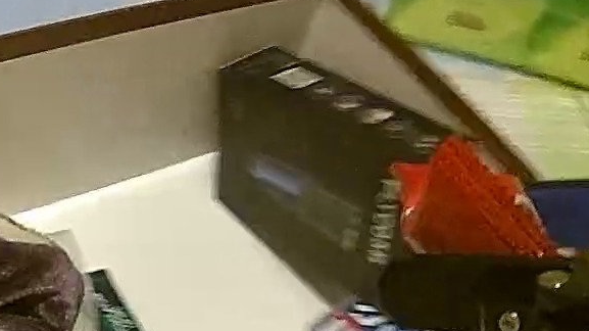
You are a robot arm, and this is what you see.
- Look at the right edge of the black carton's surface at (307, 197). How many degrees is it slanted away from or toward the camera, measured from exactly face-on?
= 45 deg toward.
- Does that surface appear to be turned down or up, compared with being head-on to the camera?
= Down.
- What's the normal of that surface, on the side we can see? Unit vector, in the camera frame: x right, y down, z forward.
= x=-0.67, y=0.33, z=-0.66
